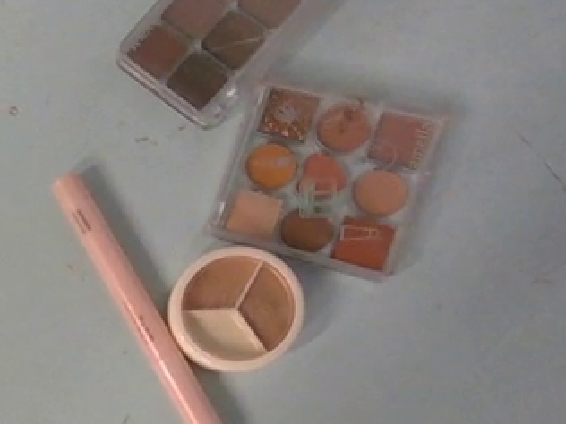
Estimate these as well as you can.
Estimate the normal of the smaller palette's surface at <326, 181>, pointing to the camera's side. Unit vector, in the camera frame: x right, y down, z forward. (0.22, -0.25, -0.94)
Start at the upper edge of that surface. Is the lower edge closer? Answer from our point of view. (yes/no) yes
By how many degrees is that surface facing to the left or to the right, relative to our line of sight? to the right by 16°
